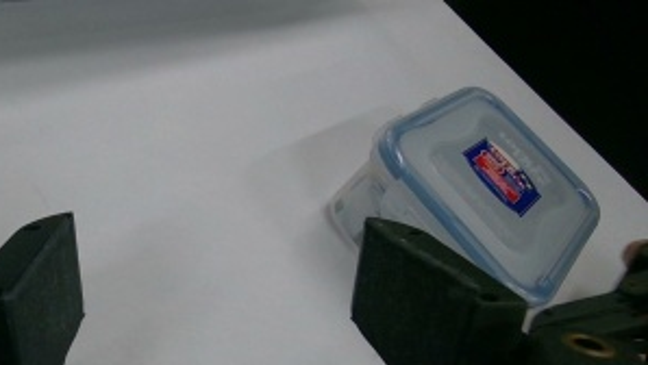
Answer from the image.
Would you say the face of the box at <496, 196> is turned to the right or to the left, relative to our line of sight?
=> Right.
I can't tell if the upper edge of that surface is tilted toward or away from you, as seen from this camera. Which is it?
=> Away.
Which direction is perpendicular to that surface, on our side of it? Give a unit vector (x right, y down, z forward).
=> x=0.58, y=-0.57, z=-0.58
